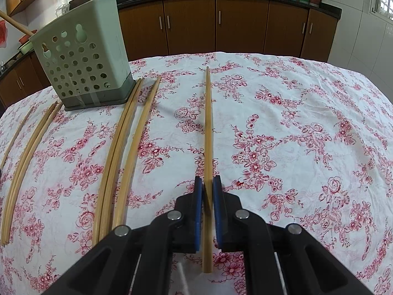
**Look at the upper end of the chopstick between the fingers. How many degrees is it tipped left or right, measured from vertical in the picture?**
0 degrees

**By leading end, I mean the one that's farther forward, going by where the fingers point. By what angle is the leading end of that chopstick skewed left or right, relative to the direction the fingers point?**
Right by 1 degree

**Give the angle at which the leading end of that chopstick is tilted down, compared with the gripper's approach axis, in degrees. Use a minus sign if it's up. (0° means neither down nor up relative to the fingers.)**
-35

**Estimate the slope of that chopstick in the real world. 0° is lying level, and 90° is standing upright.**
0 degrees

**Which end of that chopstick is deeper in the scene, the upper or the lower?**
The upper end

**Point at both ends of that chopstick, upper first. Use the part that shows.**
(208, 66) and (207, 272)

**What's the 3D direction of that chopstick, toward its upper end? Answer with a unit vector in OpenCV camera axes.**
[0.05, -0.79, 0.61]

